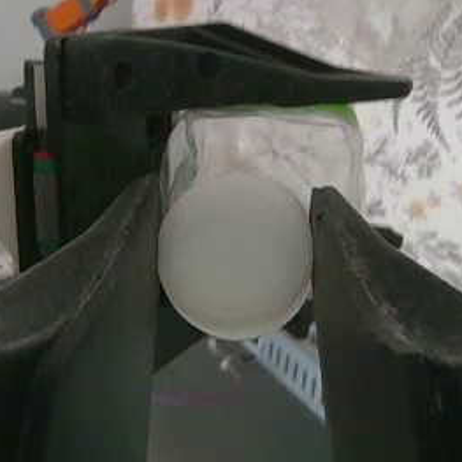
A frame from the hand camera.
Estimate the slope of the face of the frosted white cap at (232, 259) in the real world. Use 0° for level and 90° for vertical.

58°.

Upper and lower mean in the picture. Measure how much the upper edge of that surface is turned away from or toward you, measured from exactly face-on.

Toward by 8°.

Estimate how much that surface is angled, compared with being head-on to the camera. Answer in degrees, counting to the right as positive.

2

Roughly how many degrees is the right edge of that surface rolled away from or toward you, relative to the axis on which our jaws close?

Away by 4°.

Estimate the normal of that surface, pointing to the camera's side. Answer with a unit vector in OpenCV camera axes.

(0.04, 0.11, -0.99)

